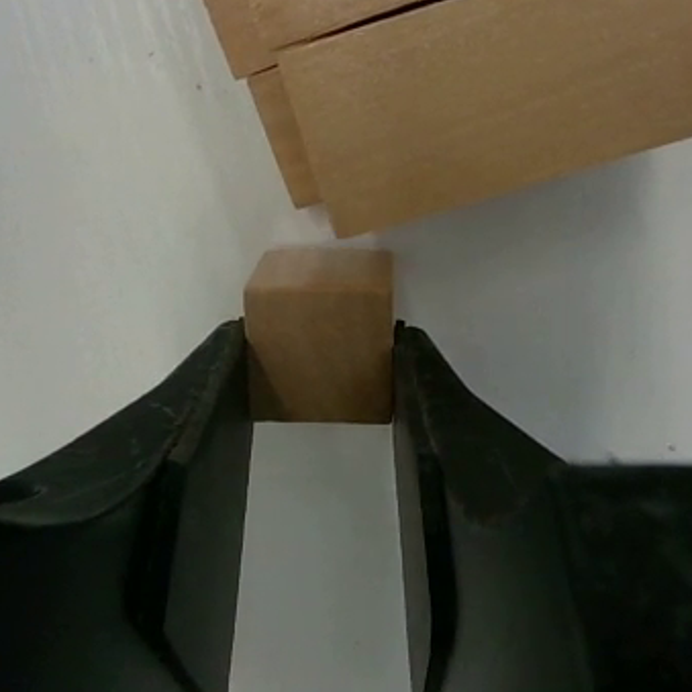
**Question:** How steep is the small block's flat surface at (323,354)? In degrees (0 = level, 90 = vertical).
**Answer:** 2 deg

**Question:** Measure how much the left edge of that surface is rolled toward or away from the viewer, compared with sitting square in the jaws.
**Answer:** Away from the viewer by 4 deg

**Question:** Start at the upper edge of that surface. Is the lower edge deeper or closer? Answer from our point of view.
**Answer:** Deeper

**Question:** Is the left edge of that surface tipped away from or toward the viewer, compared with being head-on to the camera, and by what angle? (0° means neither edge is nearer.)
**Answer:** Away from the viewer by 7 deg

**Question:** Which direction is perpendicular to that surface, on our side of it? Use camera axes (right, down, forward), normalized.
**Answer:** x=-0.08, y=0.40, z=-0.91

